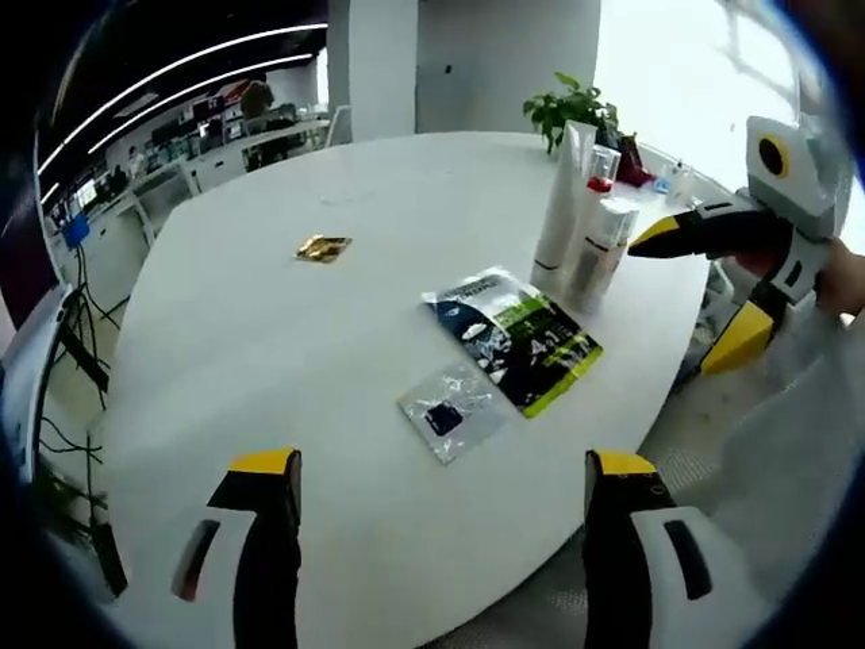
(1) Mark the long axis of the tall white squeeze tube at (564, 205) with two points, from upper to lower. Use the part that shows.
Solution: (582, 122) and (539, 288)
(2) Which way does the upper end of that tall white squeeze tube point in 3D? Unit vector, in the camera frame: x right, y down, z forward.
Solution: [0.03, -0.70, -0.71]
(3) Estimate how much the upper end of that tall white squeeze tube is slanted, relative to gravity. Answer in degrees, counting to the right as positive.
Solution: 0
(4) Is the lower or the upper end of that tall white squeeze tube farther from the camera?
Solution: lower
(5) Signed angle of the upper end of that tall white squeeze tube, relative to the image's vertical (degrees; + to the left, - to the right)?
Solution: -15
